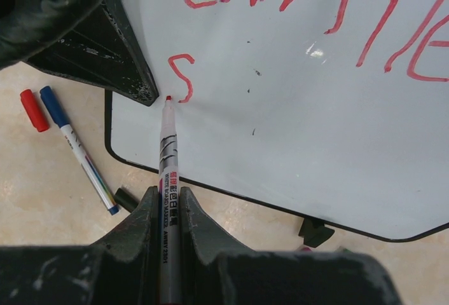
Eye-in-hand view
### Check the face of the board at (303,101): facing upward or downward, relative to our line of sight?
down

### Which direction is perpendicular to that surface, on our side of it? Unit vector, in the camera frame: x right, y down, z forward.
x=-0.16, y=0.70, z=-0.69

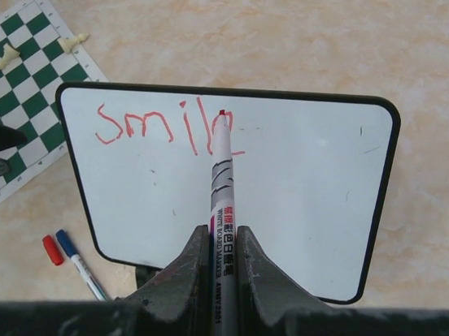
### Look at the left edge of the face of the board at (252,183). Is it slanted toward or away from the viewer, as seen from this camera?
away

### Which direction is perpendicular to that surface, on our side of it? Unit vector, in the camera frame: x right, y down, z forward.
x=-0.28, y=0.43, z=-0.86

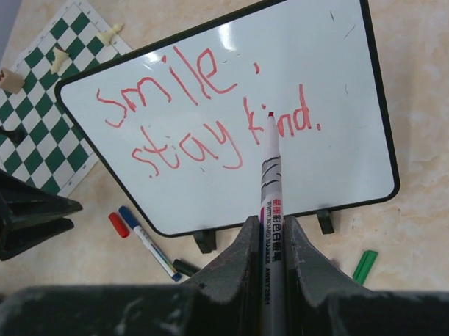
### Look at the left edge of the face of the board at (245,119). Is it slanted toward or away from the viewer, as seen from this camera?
away

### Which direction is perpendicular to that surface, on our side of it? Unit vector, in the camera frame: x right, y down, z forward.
x=-0.27, y=0.54, z=-0.80

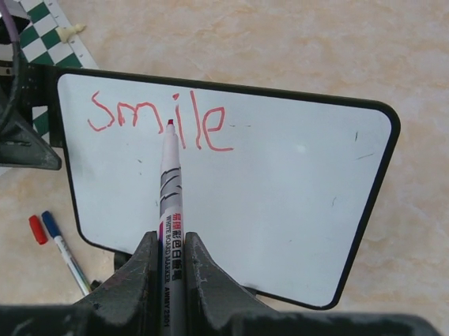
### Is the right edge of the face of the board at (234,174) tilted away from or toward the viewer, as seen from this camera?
toward

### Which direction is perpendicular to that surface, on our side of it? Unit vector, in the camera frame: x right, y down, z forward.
x=-0.25, y=0.41, z=-0.88

